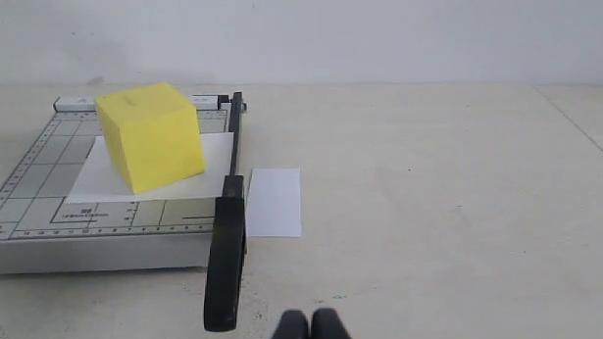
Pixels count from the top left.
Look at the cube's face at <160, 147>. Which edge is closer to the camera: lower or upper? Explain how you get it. Normal (right, down, forward): [0.57, 0.46, -0.68]
Result: Upper
